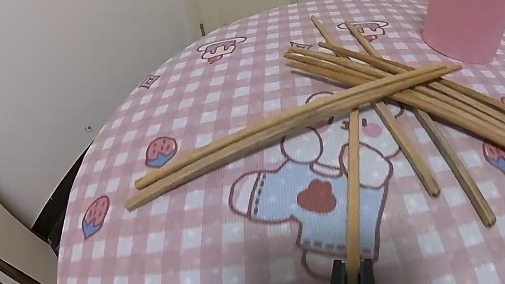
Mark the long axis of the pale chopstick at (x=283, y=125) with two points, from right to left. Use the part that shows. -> (x=451, y=65) and (x=126, y=207)
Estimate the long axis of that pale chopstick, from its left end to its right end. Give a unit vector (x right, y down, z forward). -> (0.91, -0.41, 0.02)
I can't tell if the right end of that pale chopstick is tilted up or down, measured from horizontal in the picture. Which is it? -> Up
